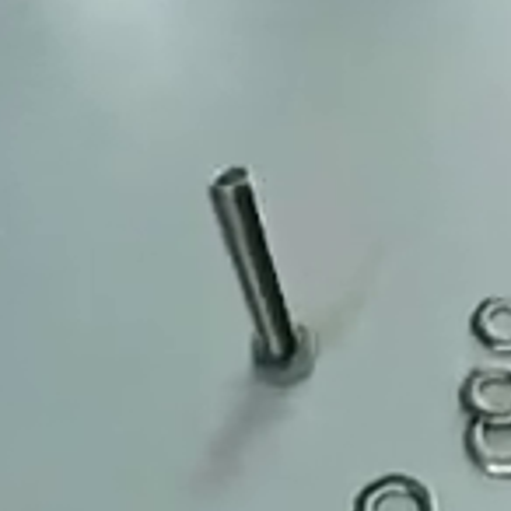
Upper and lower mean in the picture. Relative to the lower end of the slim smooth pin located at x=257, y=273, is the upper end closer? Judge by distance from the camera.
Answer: Yes.
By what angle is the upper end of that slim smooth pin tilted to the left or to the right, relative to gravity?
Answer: 0°.
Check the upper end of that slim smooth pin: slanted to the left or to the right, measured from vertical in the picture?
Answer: To the left.
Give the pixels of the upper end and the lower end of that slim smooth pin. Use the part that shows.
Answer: x=225, y=169 and x=290, y=378
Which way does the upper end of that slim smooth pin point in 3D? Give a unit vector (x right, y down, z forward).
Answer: [-0.23, -0.72, -0.66]
